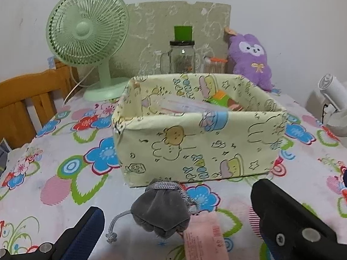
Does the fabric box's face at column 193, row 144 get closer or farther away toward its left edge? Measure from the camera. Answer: Closer
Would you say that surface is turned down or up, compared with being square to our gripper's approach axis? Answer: Down
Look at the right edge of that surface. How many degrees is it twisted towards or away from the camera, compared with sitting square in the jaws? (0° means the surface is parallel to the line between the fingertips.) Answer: Away from the camera by 8 deg
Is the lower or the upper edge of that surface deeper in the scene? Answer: The lower edge
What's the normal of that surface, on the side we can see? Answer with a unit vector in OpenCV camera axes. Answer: x=0.11, y=0.54, z=-0.83
